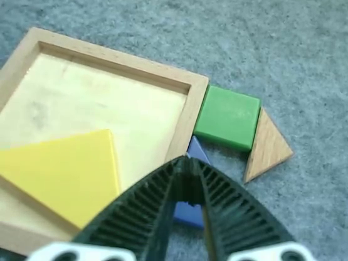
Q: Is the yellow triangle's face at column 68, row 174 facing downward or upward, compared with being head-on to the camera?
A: Up
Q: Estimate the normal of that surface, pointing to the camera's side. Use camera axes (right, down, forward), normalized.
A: [0.02, -0.40, -0.91]
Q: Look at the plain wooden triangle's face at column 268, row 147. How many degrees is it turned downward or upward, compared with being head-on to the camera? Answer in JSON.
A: {"direction": "up", "degrees": 16}
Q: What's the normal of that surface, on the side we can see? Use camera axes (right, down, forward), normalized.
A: [0.00, -0.32, -0.95]
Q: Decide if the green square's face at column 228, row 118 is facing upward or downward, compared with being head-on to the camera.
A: Up
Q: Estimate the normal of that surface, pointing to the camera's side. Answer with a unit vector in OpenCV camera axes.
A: [-0.05, -0.39, -0.92]
